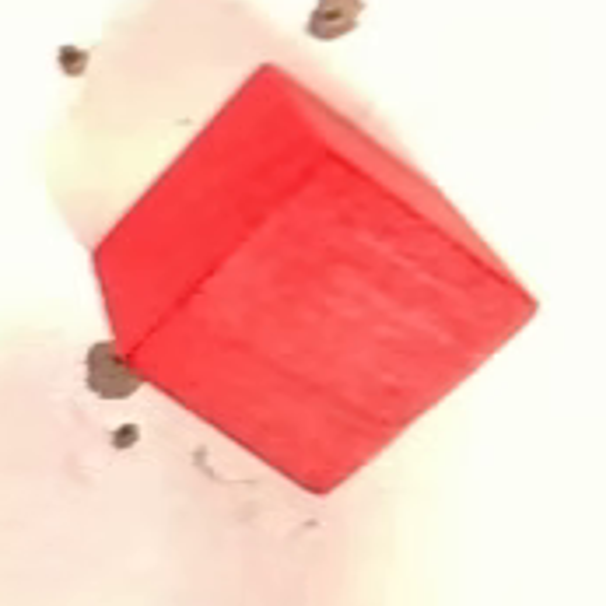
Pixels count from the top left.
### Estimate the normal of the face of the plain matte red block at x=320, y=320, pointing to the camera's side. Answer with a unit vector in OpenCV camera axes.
x=0.27, y=0.40, z=-0.88

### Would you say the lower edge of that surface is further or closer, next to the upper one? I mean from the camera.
further

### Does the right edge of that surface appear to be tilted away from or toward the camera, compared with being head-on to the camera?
away

